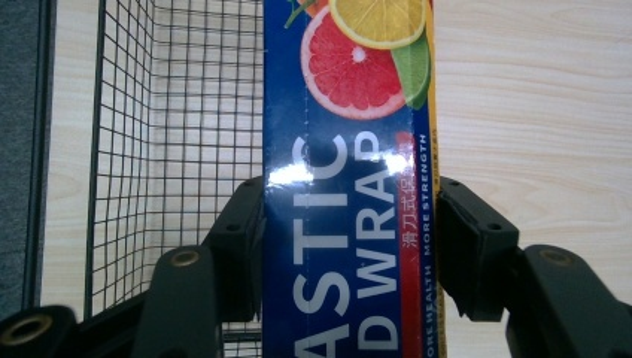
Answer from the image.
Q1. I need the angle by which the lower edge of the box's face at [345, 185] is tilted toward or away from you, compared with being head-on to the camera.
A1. 5 deg toward

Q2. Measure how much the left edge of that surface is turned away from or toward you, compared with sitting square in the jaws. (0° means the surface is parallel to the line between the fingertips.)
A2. 0 deg

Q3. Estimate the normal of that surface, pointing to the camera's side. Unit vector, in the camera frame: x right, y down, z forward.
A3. [-0.01, -0.11, -0.99]

